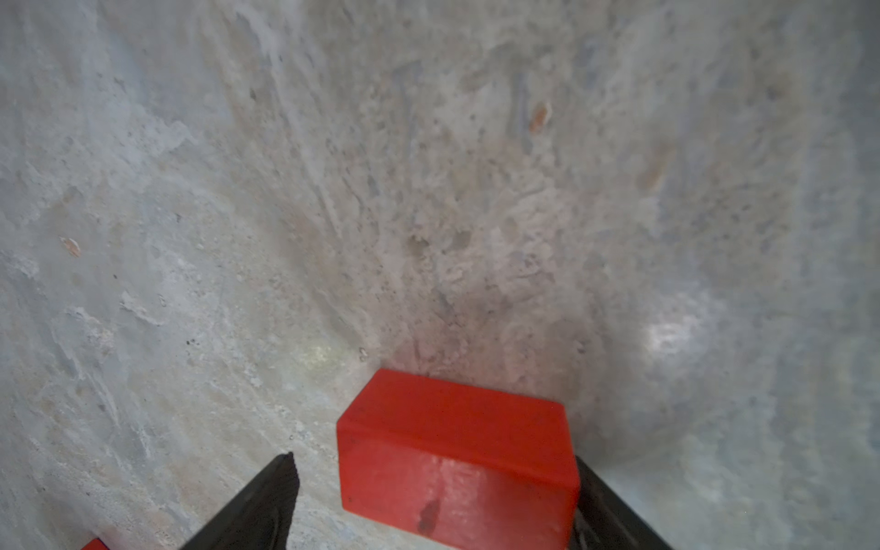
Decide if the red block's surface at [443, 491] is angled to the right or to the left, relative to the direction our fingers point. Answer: Left.
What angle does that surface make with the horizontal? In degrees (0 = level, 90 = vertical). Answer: 3°.
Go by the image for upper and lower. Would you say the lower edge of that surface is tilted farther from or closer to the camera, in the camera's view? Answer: Farther.
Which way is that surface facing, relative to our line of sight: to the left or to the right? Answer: Left.
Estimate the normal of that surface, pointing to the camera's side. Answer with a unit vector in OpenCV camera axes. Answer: (-0.24, 0.17, -0.95)
